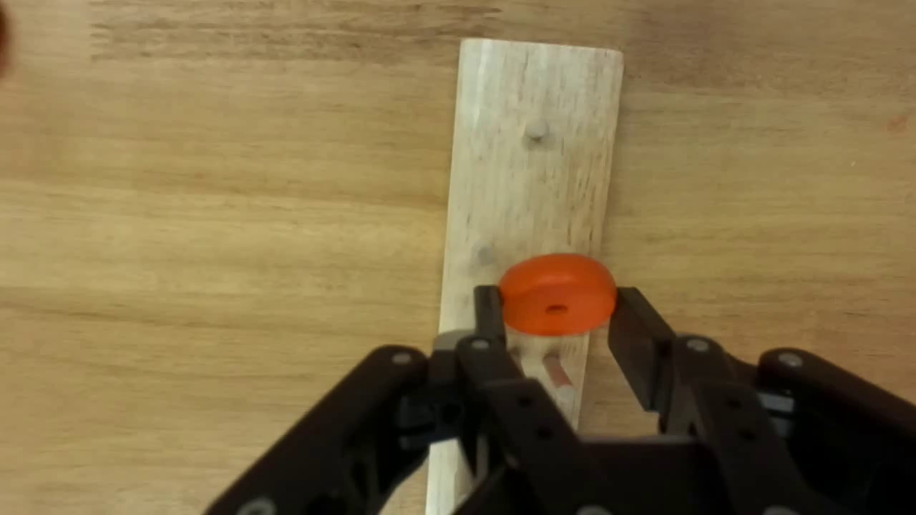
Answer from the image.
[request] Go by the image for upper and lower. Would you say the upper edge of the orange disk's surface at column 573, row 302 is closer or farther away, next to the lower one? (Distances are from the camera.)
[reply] closer
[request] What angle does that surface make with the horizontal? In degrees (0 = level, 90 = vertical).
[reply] 30°
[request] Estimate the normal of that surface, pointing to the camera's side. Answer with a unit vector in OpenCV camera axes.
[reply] (-0.03, 0.64, -0.77)
